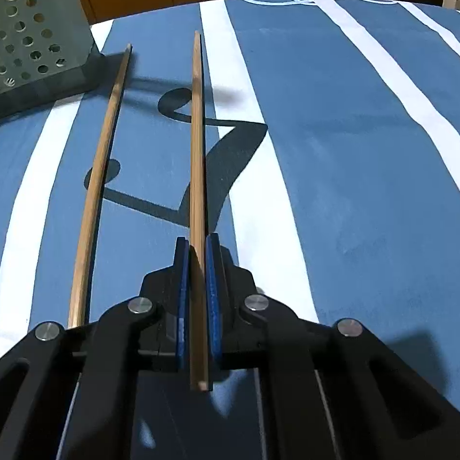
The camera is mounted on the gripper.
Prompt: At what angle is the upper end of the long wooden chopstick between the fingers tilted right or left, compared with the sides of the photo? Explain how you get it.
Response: Ends: upper x=197, y=31; lower x=199, y=391
Result: 0°

